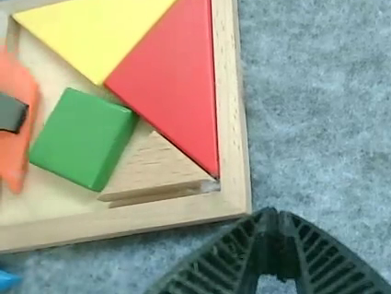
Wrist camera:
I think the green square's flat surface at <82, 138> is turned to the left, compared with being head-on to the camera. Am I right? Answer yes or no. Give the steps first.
Normal (right, down, forward): (-0.42, -0.27, -0.87)
Result: yes
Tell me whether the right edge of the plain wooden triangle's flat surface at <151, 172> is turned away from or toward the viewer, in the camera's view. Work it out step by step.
Normal (right, down, forward): (-0.43, -0.28, -0.86)
Result: toward the viewer
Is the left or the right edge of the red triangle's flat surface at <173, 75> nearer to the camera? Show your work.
Normal (right, down, forward): (-0.40, -0.29, -0.87)
Result: the right edge
